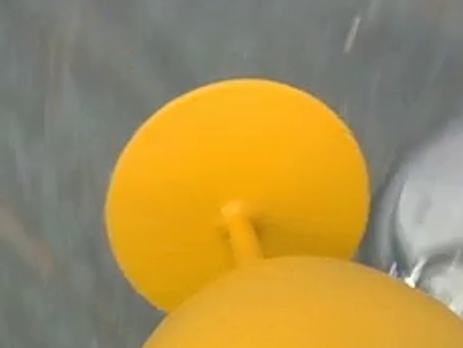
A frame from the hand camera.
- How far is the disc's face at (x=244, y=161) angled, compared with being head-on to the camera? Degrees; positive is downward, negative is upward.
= 15
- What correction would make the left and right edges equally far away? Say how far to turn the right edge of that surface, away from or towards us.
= Turn it 7 deg towards us
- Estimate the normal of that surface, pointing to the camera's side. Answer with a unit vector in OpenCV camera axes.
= (0.11, 0.26, -0.96)
